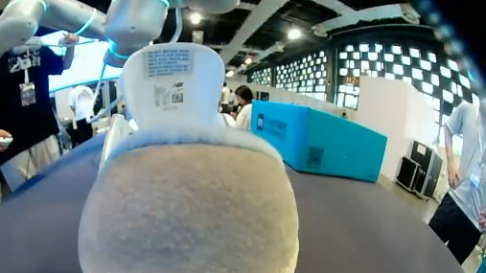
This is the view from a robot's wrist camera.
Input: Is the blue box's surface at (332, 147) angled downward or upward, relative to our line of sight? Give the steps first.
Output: Normal (right, down, forward): x=0.26, y=0.19, z=-0.95
Result: down
